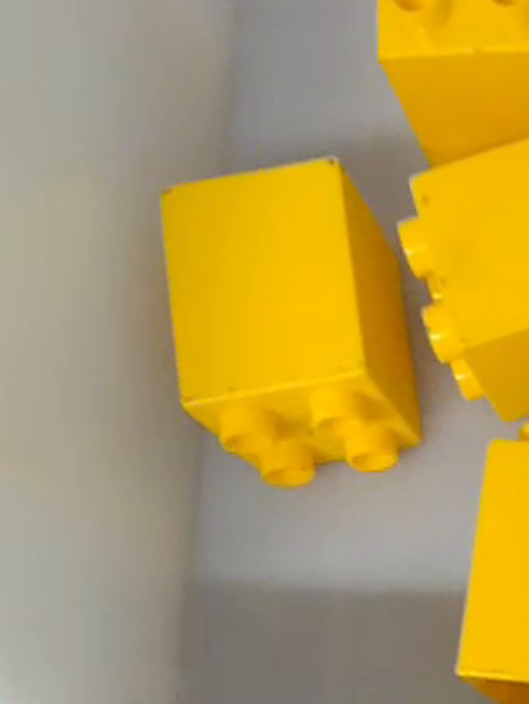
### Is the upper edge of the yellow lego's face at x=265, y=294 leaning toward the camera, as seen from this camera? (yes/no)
no

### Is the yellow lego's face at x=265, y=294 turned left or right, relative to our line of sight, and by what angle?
27 deg left

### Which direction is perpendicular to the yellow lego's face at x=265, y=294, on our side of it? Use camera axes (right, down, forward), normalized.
(-0.41, -0.40, -0.82)

